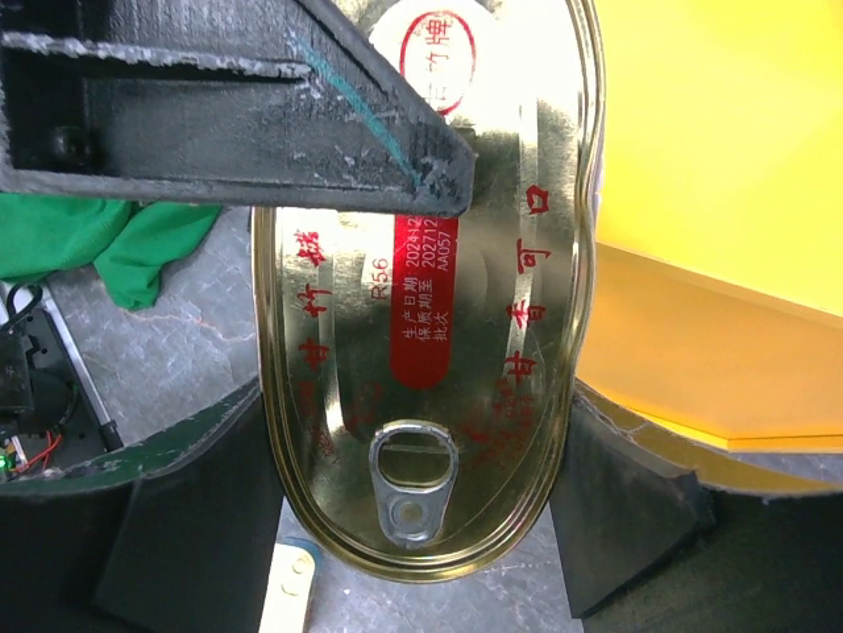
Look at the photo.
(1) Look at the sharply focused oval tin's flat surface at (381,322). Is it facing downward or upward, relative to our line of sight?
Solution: Downward.
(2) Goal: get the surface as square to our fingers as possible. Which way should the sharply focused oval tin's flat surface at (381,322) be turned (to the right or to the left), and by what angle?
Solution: Turn it 1° to the right.
